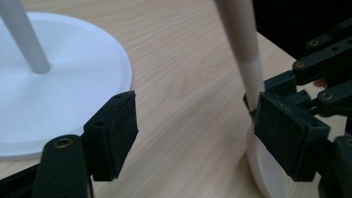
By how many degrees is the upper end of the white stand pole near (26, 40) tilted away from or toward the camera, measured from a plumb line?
away by 2 deg
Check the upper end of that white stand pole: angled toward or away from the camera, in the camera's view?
toward
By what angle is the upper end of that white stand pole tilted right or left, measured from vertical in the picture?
left by 26 deg
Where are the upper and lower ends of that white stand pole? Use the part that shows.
(6, 0) and (42, 73)
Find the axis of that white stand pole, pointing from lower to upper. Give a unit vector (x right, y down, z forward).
(0.24, -0.58, -0.78)
